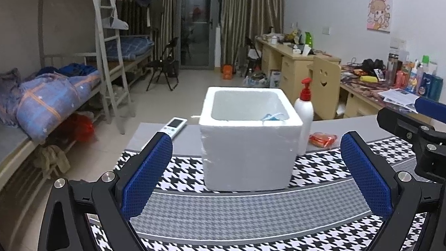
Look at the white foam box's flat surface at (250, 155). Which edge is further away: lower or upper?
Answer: the lower edge
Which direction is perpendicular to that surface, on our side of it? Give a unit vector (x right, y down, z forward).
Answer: (-0.03, 0.51, -0.86)
